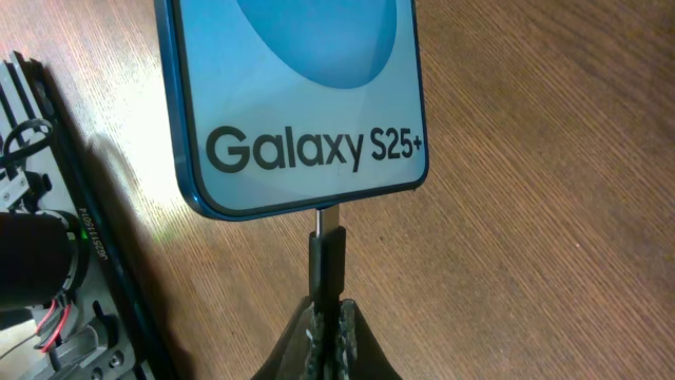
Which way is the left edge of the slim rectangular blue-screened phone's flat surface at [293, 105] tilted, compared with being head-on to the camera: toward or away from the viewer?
Toward the viewer
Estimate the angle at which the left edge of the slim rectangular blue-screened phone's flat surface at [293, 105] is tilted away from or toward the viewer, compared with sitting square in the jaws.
41 degrees toward the viewer
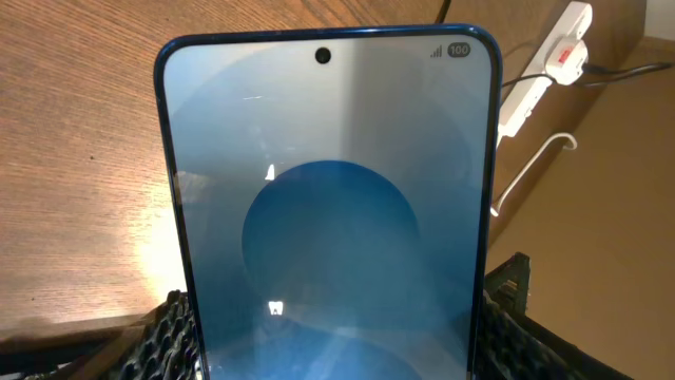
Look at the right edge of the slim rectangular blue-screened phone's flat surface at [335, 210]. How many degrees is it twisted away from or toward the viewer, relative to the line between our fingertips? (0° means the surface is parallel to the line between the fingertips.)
1 degree toward the viewer
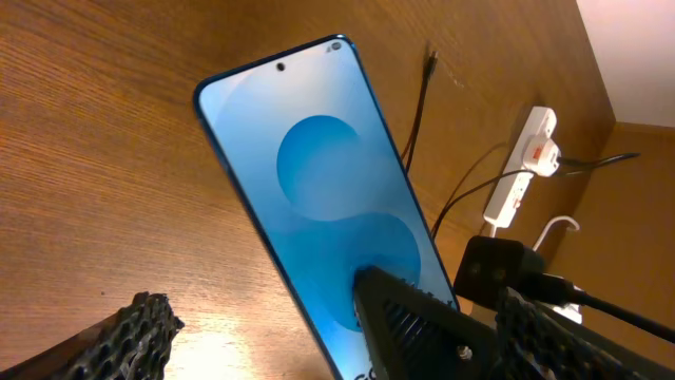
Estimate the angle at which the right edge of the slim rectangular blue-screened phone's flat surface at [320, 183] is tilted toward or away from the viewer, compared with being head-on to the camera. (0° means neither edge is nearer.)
23 degrees away from the viewer
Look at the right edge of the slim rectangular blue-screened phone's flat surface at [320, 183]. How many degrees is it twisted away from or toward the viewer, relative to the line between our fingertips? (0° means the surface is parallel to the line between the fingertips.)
26 degrees away from the viewer
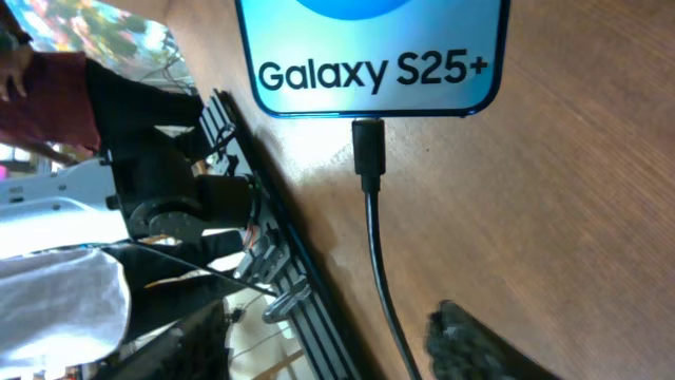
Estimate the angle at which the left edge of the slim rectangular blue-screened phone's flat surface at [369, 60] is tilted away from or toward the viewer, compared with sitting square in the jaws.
17 degrees away from the viewer
